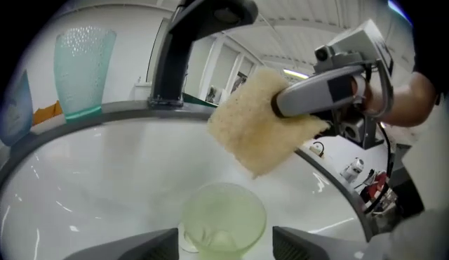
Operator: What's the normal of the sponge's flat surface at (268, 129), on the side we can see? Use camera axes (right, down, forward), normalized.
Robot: x=-0.12, y=-0.09, z=-0.99
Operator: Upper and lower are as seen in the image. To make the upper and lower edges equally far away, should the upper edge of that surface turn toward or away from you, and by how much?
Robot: Turn it 5° toward me
